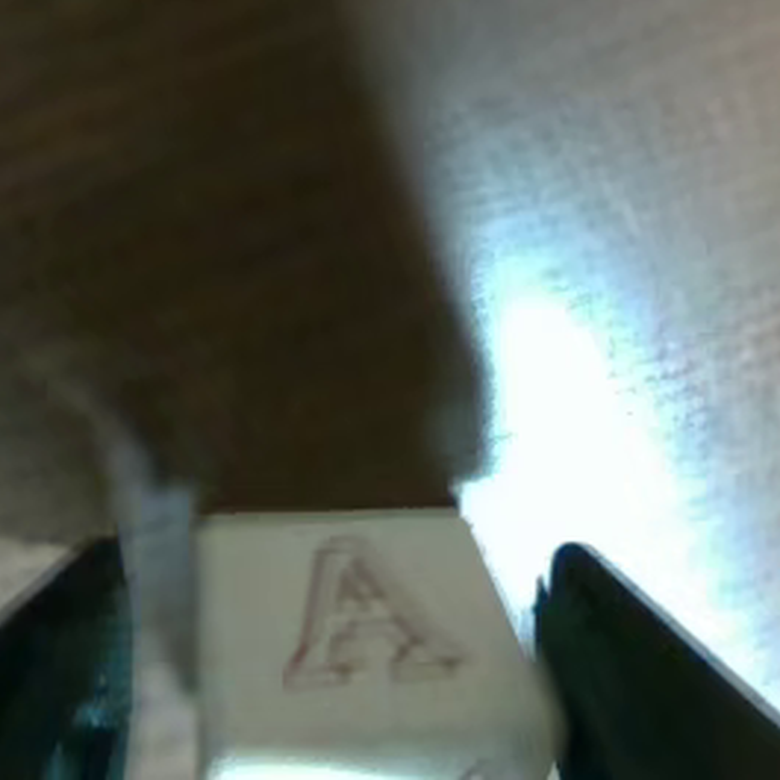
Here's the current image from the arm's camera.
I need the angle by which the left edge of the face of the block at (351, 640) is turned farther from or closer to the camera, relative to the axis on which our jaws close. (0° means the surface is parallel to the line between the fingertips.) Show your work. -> Normal (right, down, forward): [0.04, -0.86, -0.52]
Line between the fingertips: [1.00, 0.01, 0.06]
Result: 0 deg
